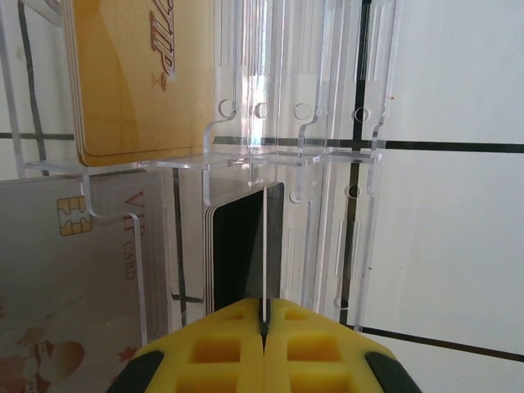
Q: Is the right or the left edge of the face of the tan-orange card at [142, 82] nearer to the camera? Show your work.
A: Normal (right, down, forward): x=0.86, y=0.15, z=-0.48
Result: Left
